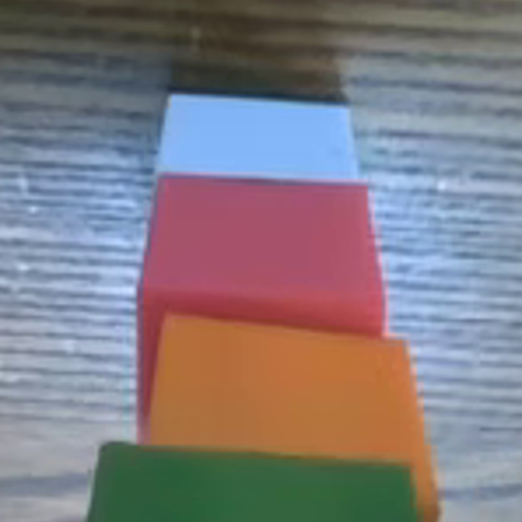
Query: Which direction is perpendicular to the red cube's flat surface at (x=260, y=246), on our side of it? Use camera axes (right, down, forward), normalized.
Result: (0.04, -0.84, -0.53)
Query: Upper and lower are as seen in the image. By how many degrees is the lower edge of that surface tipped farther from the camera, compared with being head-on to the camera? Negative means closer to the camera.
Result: -58
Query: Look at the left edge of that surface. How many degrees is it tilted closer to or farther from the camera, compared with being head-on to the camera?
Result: closer by 5°
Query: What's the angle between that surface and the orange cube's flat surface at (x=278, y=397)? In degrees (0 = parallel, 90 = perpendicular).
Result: 1°
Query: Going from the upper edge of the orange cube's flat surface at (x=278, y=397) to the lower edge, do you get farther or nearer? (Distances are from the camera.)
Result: nearer
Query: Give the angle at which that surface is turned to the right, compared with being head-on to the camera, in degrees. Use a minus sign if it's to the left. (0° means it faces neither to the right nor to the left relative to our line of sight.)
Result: 4
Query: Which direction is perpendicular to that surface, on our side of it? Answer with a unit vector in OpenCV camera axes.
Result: (0.03, -0.84, -0.54)
